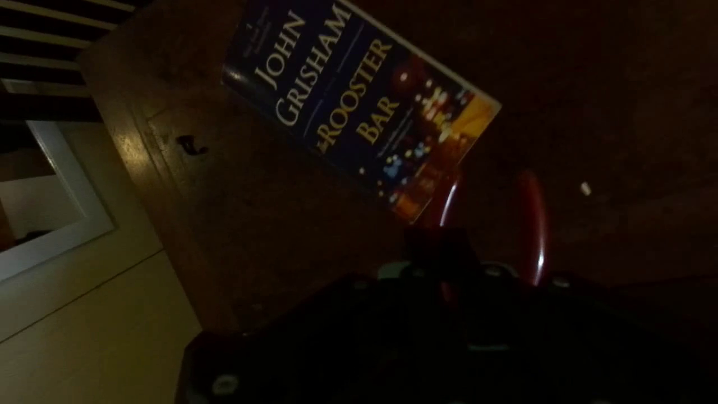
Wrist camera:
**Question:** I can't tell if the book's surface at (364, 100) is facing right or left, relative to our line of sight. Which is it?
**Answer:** Left

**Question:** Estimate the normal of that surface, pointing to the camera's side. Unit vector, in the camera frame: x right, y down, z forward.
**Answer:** [-0.38, 0.28, -0.88]

